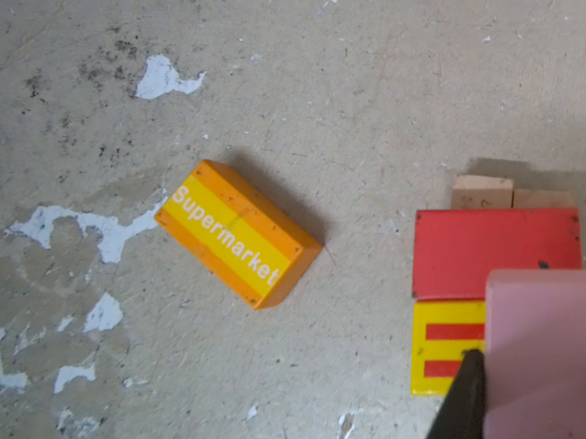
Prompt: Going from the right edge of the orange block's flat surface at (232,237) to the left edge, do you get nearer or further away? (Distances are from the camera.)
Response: further away

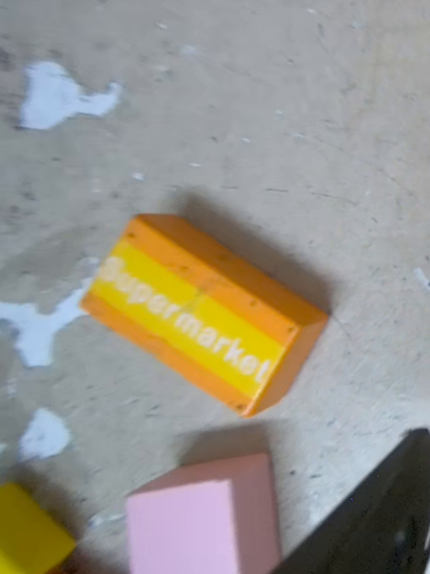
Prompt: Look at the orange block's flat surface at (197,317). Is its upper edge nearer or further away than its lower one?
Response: nearer

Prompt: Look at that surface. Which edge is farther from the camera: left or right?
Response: left

